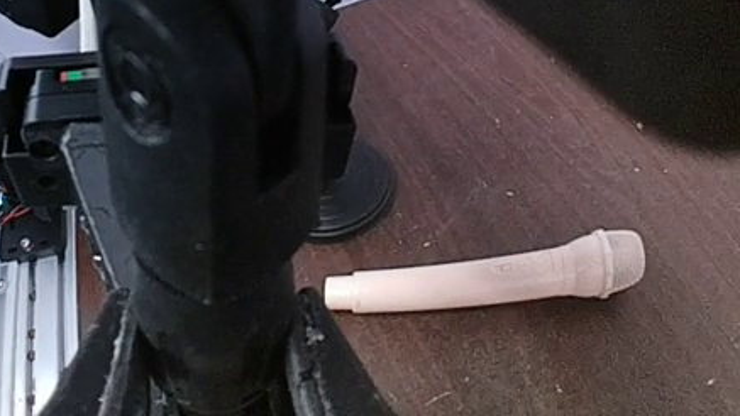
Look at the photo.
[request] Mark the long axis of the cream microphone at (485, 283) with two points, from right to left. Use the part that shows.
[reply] (644, 256) and (325, 294)
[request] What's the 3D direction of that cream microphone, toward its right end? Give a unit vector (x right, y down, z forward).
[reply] x=0.99, y=-0.07, z=-0.14
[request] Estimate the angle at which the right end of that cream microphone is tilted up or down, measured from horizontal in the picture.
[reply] up by 7°
